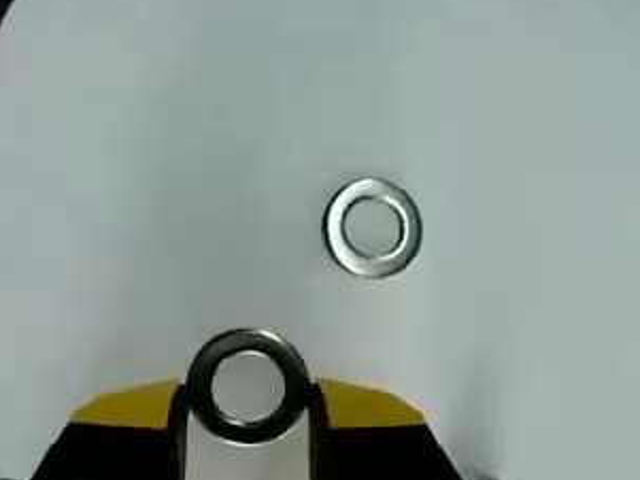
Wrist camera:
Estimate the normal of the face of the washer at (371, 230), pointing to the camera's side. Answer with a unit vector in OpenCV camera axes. x=0.14, y=-0.20, z=-0.97
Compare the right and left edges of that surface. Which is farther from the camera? Right.
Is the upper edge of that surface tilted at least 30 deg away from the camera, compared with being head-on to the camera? No.
